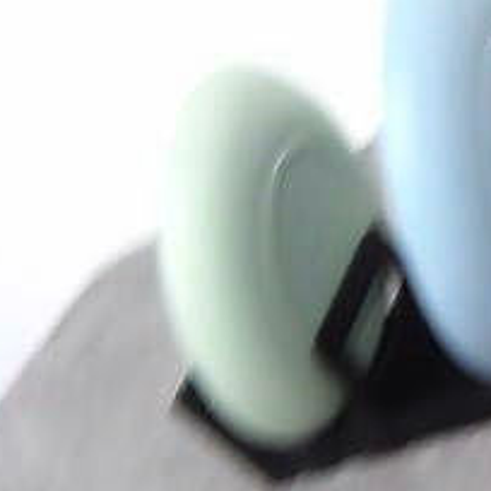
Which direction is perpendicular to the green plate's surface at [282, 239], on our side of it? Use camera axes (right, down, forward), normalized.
(0.82, -0.07, -0.56)
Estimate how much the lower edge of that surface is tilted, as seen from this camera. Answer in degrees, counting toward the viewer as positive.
7
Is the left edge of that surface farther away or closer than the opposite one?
closer
